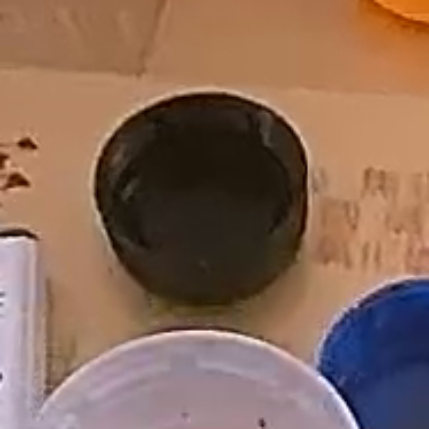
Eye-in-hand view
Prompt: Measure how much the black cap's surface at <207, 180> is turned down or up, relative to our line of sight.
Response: up by 26°

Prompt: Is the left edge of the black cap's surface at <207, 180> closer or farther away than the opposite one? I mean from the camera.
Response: farther away

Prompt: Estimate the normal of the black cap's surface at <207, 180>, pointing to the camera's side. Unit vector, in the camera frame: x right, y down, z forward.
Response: (-0.13, -0.41, -0.90)

